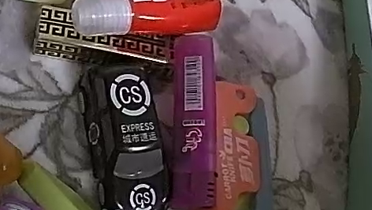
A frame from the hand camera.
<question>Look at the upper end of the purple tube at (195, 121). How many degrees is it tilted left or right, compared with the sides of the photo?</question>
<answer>1° left</answer>
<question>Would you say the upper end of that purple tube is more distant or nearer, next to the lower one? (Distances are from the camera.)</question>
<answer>more distant</answer>
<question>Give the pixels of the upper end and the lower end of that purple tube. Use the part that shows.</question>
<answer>(192, 34) and (194, 209)</answer>
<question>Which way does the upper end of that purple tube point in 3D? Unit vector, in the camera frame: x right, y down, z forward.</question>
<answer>(-0.01, -0.93, 0.37)</answer>
